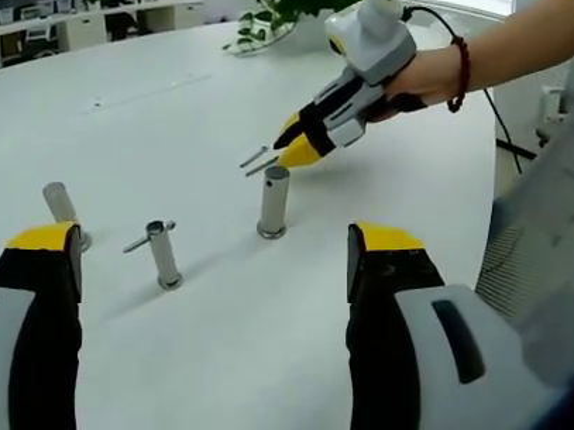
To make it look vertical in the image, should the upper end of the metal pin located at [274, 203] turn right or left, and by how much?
turn it left by 6°
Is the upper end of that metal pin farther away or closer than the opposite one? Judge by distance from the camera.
closer
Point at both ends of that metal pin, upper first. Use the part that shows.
[277, 166] and [270, 239]
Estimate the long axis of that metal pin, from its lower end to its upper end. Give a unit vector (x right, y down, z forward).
[0.09, -0.71, -0.70]
